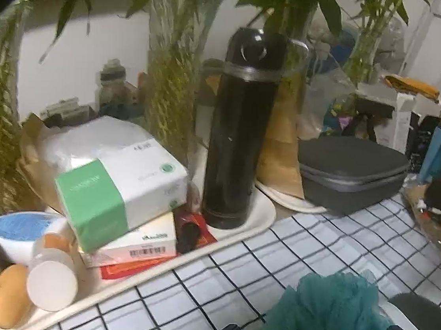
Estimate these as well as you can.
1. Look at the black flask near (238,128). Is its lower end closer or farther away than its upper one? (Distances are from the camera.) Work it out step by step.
Ends: lower (222,228); upper (263,30)
Axis, upper to lower (right, down, forward): [-0.12, 0.89, 0.44]
Result: Farther away
